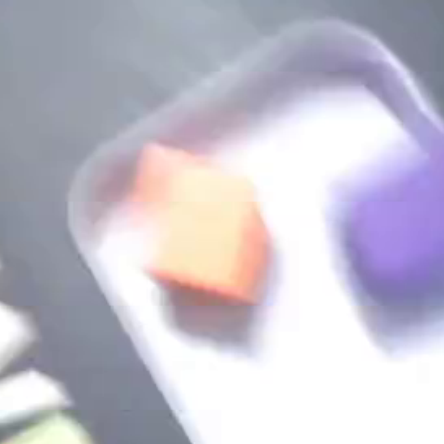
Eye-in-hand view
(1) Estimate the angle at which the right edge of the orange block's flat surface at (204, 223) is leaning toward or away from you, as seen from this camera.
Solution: Toward by 3 degrees.
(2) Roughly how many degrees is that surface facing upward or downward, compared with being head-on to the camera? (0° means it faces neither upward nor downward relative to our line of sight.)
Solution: Up by 13 degrees.
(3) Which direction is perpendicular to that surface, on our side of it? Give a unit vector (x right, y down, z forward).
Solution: (-0.02, -0.23, -0.97)
